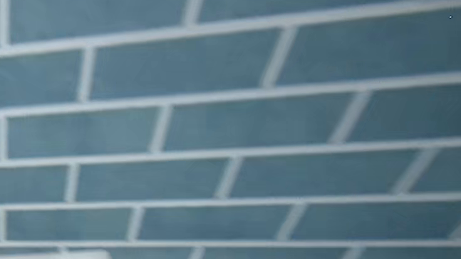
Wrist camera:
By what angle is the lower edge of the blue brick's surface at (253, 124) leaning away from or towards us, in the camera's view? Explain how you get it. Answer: Normal (right, down, forward): x=0.19, y=0.42, z=-0.89
Result: 26 degrees away from us.
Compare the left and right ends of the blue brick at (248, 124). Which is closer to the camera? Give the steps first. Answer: Ends: right (345, 115); left (167, 131)
Axis, left to right (right, down, forward): x=0.97, y=0.06, z=0.23
Result: The left end.
